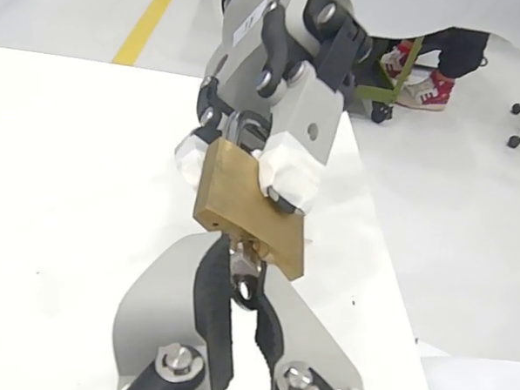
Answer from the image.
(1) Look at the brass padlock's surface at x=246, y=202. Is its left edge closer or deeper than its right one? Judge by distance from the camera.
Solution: closer
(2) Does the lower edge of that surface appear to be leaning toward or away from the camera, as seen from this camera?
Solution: toward the camera
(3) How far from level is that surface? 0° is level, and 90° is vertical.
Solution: 29 degrees
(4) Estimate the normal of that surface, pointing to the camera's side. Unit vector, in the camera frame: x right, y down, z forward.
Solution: (0.58, -0.44, -0.69)
